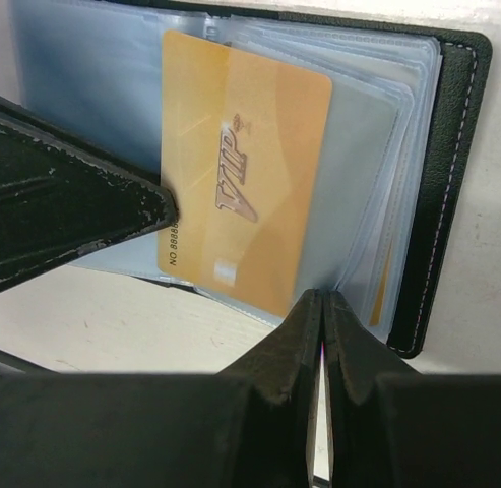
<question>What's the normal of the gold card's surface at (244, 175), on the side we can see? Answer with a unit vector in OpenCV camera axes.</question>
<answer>x=-0.47, y=0.38, z=-0.80</answer>
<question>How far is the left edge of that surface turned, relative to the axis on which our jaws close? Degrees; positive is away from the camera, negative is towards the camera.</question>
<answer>19</answer>
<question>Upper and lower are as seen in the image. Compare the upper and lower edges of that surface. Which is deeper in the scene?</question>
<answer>the lower edge</answer>
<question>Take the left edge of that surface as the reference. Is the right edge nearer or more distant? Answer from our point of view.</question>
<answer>nearer</answer>
